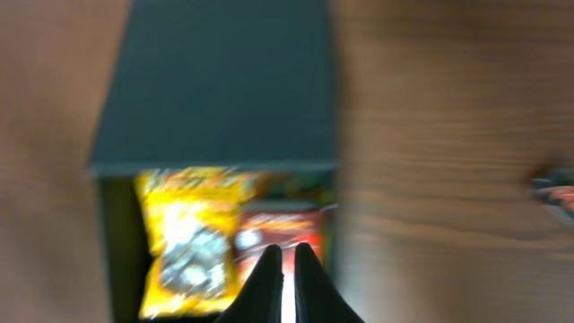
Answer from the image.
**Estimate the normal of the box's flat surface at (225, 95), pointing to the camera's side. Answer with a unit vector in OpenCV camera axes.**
[-0.12, -0.32, -0.94]

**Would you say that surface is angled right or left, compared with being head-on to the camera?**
left

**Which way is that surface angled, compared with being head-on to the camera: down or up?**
up

